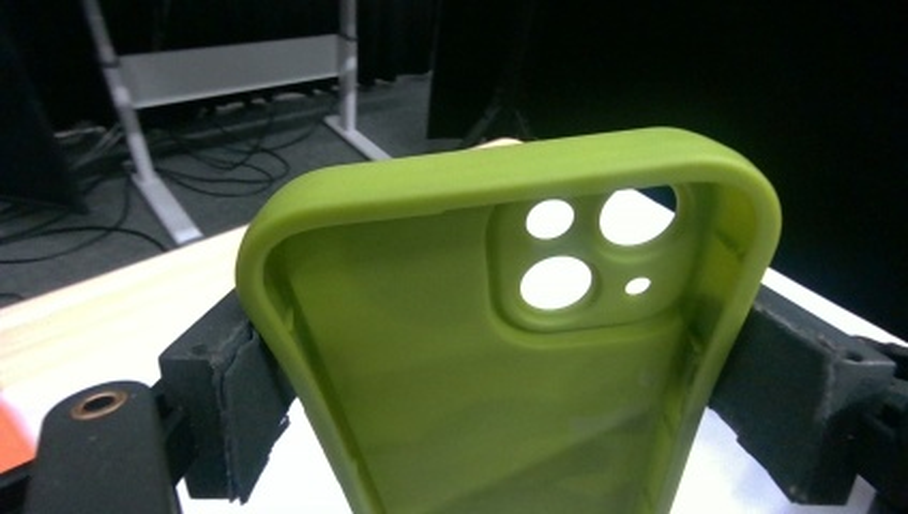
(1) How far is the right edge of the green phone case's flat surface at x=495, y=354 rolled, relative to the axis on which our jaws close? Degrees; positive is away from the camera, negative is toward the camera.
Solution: 3
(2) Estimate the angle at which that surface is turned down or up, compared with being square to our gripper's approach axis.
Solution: Down by 12 degrees
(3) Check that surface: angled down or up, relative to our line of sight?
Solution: Down
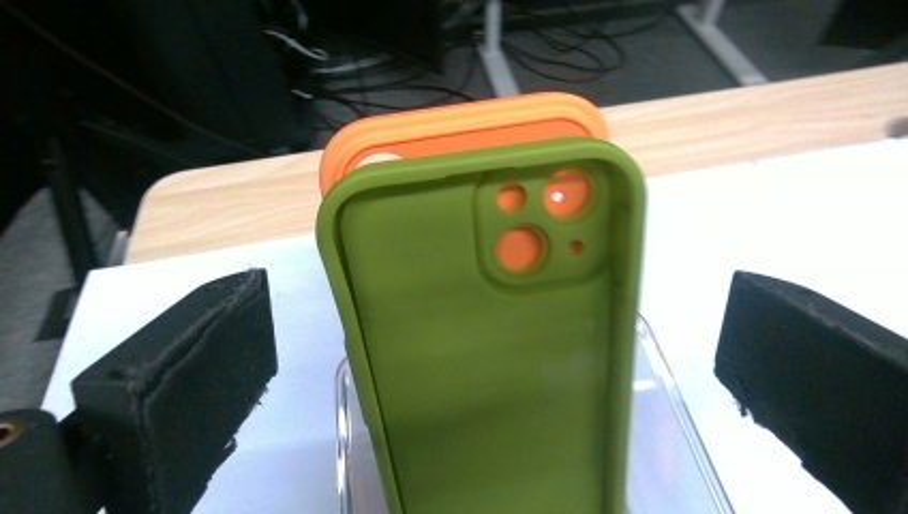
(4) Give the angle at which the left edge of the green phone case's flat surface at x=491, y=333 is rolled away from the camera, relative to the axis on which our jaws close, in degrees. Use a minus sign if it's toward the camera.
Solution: -8
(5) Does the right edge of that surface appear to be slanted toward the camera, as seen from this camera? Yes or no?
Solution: No
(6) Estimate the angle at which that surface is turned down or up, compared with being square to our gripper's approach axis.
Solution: Down by 3 degrees
